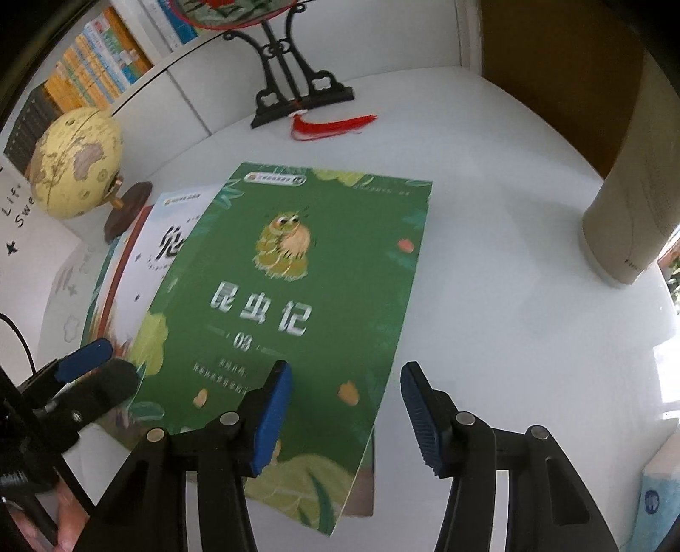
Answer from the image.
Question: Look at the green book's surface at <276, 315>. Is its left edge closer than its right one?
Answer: nope

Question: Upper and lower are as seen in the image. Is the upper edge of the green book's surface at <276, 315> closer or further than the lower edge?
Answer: further

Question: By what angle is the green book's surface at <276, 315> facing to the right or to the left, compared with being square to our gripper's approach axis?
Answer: 10 degrees to the left

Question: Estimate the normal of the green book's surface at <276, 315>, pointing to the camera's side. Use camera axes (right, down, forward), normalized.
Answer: [-0.15, -0.48, -0.86]

